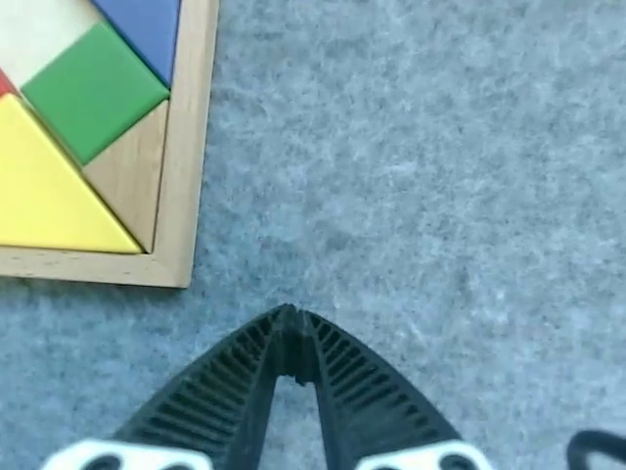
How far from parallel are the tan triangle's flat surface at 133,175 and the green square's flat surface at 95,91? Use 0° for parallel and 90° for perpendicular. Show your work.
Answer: Normal (right, down, forward): (-0.04, -0.12, -0.99)
Other normal: (-0.06, -0.12, -0.99)
Result: 1 degree
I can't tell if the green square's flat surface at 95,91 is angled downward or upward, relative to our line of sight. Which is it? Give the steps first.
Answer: Normal (right, down, forward): (-0.06, -0.12, -0.99)
Result: up
